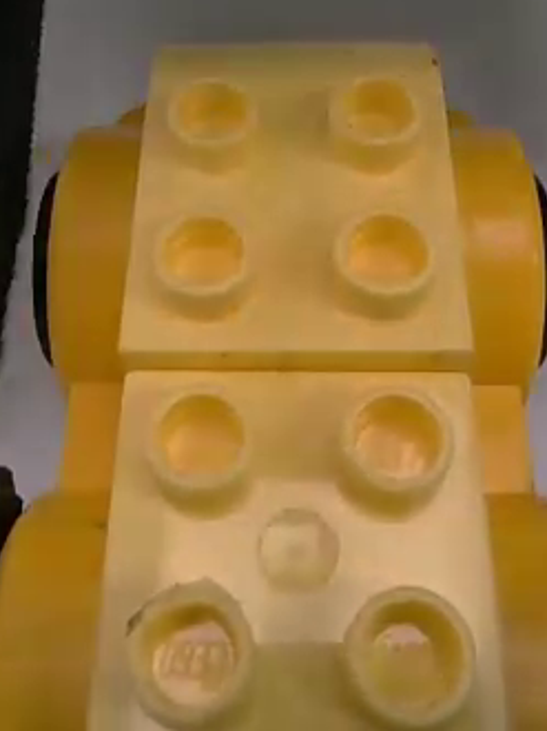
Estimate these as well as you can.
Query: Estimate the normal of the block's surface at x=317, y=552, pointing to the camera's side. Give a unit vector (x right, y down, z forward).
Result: (0.01, -0.42, -0.91)
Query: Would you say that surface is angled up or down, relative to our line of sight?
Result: Up.
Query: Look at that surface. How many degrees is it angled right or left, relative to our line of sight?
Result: Right by 3 deg.
